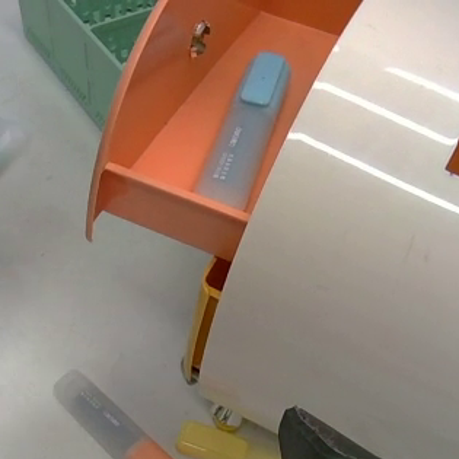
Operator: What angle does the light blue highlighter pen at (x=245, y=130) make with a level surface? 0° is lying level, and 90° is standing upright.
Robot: 2°.
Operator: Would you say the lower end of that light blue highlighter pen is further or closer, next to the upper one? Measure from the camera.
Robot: Closer.
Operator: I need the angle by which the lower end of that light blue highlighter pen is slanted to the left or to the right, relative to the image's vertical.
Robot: Left by 20°.
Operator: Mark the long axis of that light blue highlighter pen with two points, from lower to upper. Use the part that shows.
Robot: (x=220, y=201) and (x=274, y=53)
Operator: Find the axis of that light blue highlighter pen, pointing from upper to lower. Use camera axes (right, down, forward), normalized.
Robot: (-0.24, 0.71, -0.66)
